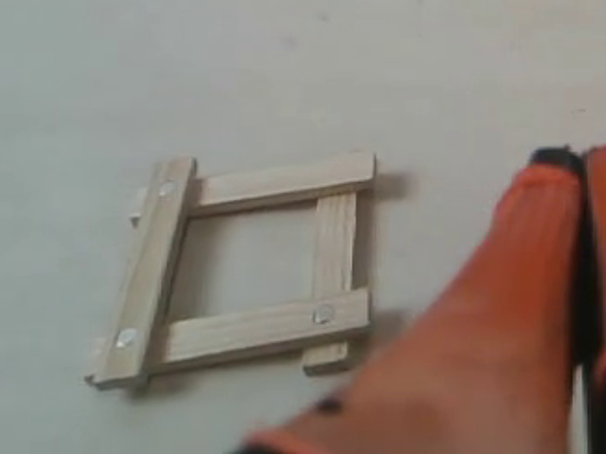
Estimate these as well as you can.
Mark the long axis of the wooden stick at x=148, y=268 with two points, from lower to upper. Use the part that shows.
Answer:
x=116, y=389 and x=179, y=156
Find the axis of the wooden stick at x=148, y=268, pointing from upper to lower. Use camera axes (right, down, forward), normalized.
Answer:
(-0.06, 0.77, -0.64)
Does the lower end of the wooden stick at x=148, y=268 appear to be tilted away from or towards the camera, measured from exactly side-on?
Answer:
towards
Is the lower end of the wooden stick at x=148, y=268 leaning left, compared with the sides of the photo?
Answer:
yes
